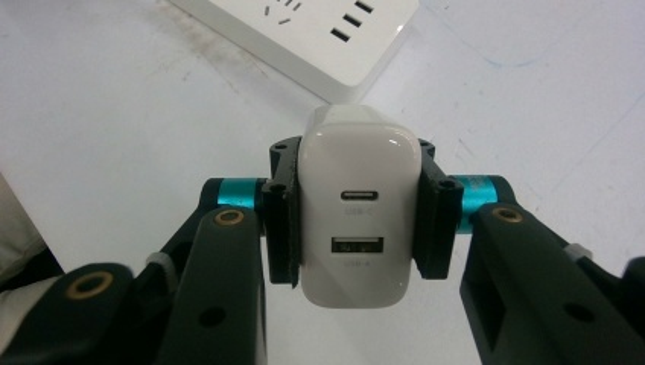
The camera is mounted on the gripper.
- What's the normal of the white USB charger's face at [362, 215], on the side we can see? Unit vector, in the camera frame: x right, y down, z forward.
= [0.02, 0.24, -0.97]
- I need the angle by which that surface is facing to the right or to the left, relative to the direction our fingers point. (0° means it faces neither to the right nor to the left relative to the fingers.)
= 1 degree to the right
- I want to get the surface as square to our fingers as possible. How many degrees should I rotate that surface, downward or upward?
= turn it 4 degrees downward
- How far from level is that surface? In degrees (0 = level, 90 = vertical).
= 31 degrees
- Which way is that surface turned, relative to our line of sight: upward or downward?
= downward
